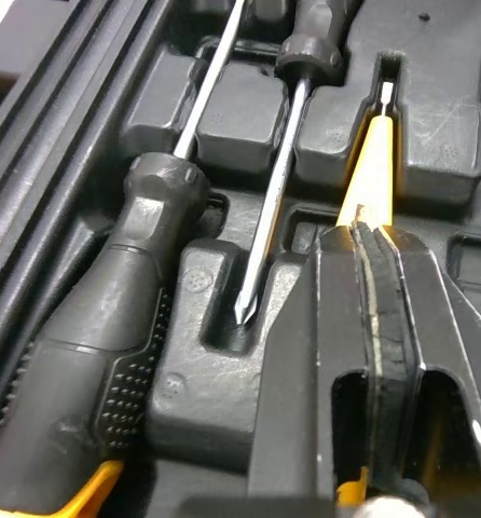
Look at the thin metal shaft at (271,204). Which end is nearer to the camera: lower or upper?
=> the lower end
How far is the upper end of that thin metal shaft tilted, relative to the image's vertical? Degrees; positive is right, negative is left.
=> 15
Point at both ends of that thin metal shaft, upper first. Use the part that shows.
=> (304,79) and (240,324)
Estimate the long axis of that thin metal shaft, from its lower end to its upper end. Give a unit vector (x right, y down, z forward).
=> (0.25, -0.90, 0.35)
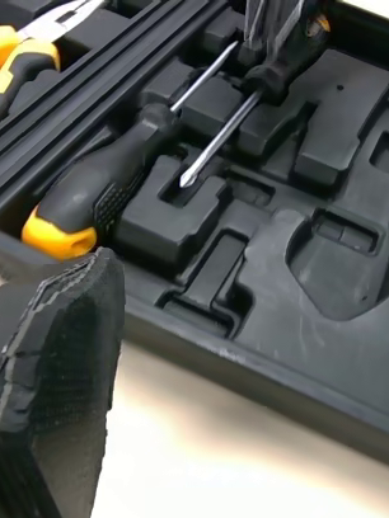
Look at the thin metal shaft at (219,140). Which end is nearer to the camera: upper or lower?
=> the lower end
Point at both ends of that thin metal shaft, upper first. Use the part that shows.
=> (260,92) and (180,186)
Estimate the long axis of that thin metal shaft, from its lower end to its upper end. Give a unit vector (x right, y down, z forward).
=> (0.49, -0.69, 0.53)
